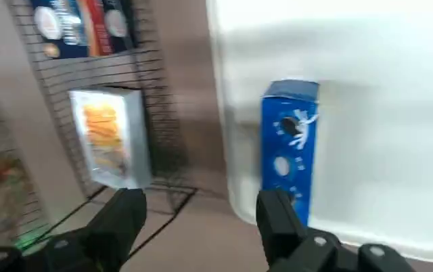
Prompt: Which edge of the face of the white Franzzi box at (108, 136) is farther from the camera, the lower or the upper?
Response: the lower edge

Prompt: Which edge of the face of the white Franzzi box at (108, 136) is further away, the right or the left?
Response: the left edge

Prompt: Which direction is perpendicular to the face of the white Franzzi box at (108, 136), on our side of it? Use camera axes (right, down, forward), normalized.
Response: [-0.41, 0.39, -0.82]

